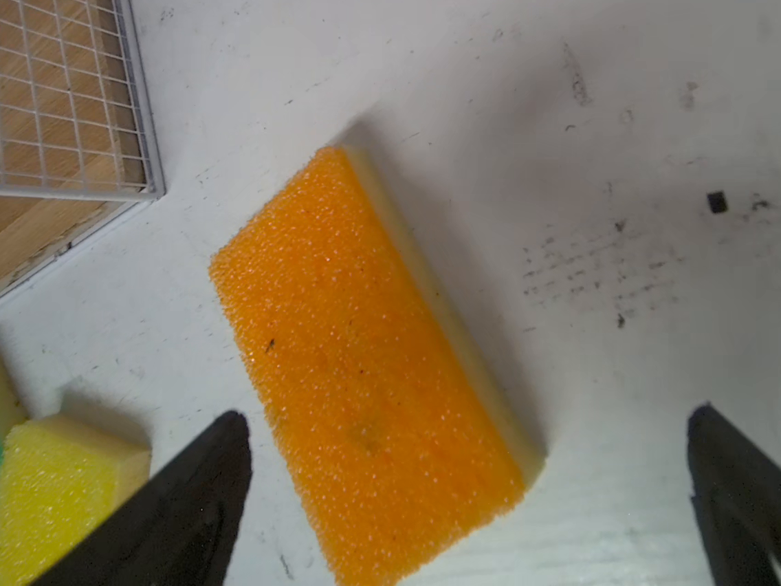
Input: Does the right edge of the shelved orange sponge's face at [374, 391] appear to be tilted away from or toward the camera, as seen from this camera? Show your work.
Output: Normal (right, down, forward): (-0.53, 0.10, -0.84)
Result: toward
